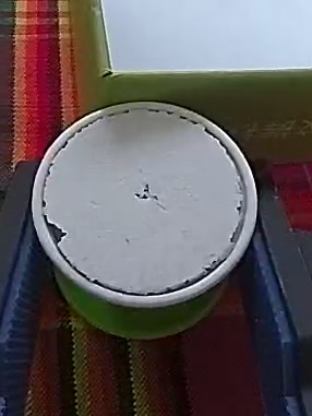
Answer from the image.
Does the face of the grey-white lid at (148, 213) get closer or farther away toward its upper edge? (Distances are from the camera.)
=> Farther away.
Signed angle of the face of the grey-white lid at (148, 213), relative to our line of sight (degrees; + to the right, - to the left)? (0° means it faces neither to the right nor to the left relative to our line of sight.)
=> 2
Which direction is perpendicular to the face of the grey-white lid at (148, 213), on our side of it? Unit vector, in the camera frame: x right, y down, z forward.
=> (0.04, -0.38, -0.93)
